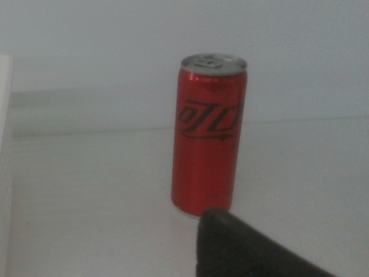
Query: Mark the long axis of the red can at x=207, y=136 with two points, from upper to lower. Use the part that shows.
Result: x=214, y=55 and x=200, y=216
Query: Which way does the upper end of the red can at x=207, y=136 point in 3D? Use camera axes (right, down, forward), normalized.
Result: [0.05, -0.87, -0.49]
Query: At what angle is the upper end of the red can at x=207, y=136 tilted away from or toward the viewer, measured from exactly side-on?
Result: toward the viewer by 30°
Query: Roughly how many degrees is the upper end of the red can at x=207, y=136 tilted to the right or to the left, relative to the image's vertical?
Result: to the right by 5°
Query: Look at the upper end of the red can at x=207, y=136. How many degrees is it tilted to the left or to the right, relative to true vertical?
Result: 0°
